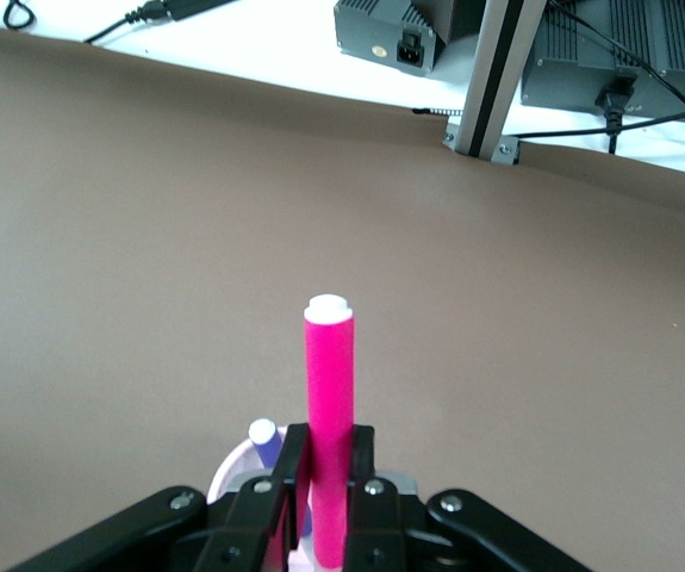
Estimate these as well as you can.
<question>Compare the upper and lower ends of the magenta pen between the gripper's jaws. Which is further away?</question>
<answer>lower</answer>
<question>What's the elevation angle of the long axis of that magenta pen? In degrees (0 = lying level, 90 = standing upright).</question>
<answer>44 degrees</answer>
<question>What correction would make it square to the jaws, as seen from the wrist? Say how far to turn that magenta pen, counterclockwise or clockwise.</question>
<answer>turn it 2 degrees CCW</answer>
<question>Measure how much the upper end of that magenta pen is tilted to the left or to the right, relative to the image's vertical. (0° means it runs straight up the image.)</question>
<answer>0 degrees</answer>
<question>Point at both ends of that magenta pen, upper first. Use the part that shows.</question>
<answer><331, 294> and <330, 568></answer>
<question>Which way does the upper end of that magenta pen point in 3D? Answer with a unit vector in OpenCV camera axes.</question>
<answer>x=0.01, y=-0.94, z=-0.34</answer>
